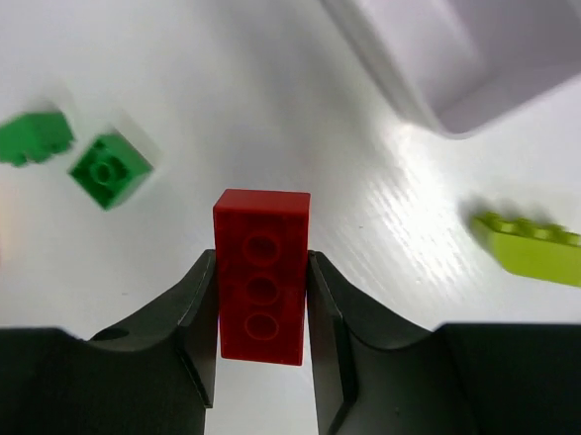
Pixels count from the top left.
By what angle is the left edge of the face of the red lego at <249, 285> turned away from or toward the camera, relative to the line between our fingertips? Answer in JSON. {"direction": "away", "degrees": 9}
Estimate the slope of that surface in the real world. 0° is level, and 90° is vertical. 8°
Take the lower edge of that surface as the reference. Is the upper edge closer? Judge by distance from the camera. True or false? true
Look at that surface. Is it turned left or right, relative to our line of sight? left
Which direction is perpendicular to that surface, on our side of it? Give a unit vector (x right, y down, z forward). x=-0.10, y=0.39, z=-0.91
